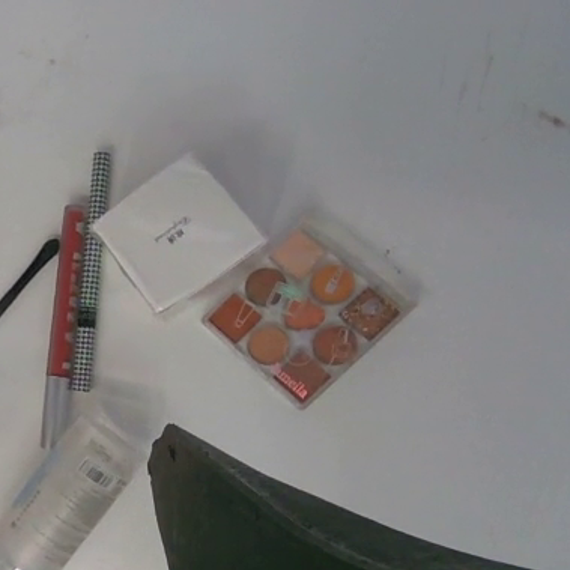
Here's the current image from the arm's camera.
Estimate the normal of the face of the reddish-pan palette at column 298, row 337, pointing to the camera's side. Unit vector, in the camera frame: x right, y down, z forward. [0.11, -0.20, -0.97]
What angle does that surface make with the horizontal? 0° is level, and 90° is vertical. 4 degrees.
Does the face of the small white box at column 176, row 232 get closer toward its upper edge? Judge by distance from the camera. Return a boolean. False
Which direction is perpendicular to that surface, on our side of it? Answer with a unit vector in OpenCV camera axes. [0.11, -0.17, -0.98]
